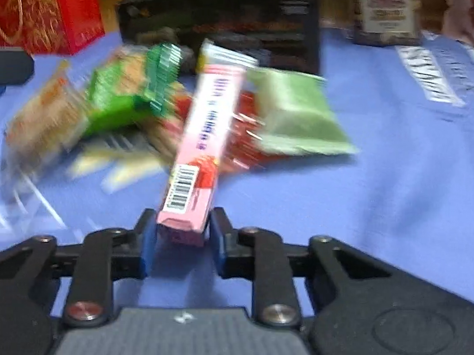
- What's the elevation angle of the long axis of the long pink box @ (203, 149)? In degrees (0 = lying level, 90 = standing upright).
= 6 degrees
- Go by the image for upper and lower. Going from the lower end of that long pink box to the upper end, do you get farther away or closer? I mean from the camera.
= farther away
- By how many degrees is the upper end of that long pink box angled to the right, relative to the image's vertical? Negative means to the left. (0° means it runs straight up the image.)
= 14
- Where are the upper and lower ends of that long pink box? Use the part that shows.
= (225, 56) and (179, 242)
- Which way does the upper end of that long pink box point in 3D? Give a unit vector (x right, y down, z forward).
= [0.11, -0.78, 0.62]
